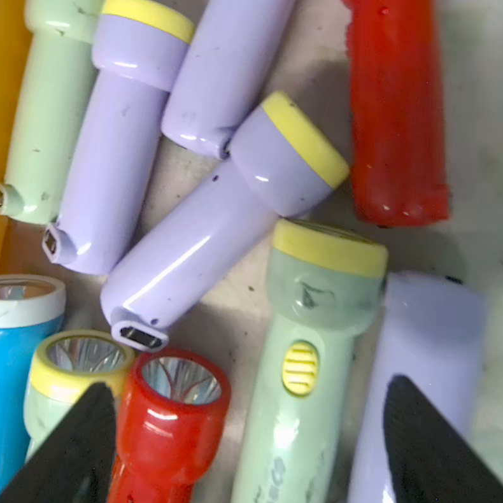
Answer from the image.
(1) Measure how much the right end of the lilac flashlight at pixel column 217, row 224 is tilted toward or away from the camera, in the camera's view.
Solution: 22 degrees toward the camera.
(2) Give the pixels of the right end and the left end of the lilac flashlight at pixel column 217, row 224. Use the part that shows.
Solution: column 317, row 128 and column 108, row 329
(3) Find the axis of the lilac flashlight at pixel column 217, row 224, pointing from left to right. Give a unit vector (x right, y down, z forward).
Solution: x=0.73, y=-0.61, z=-0.32
